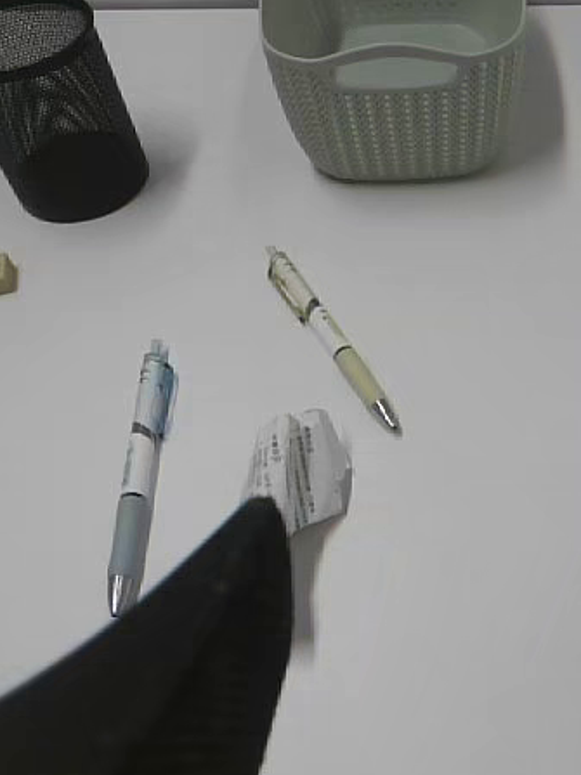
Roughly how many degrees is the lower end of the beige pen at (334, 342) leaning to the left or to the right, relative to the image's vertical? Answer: Right by 37°
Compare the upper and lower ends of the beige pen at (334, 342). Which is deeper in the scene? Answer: Upper
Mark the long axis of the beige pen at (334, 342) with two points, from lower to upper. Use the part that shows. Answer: (401, 431) and (264, 249)
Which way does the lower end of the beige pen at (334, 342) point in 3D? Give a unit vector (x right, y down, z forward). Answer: [0.43, 0.65, -0.63]
